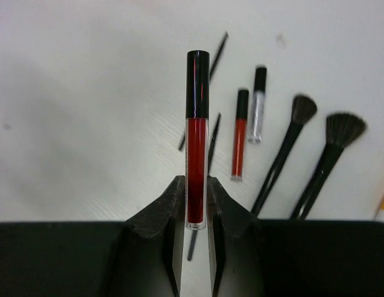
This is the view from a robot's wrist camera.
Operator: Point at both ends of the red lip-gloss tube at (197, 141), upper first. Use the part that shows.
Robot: (198, 50) and (196, 229)
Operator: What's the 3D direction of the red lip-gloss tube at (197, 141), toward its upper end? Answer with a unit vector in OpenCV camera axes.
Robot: x=0.01, y=-1.00, z=-0.02
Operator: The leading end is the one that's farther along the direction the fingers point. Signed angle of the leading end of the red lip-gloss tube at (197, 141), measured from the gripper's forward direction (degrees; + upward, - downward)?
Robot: 42
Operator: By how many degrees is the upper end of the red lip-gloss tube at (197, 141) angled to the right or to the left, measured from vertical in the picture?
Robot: 1° right.
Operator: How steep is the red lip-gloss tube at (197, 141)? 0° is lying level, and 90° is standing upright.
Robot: 15°.
